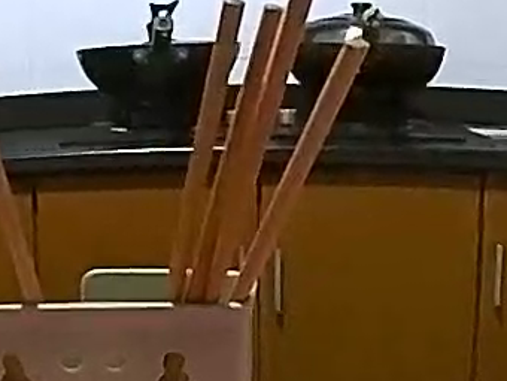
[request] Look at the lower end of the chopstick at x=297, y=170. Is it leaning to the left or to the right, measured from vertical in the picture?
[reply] left
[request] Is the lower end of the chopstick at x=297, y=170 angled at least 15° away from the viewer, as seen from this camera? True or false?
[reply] true
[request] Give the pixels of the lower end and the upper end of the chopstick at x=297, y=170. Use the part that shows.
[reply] x=234, y=306 and x=361, y=35
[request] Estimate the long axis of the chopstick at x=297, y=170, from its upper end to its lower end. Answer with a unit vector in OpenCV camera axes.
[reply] x=-0.36, y=0.82, z=0.45
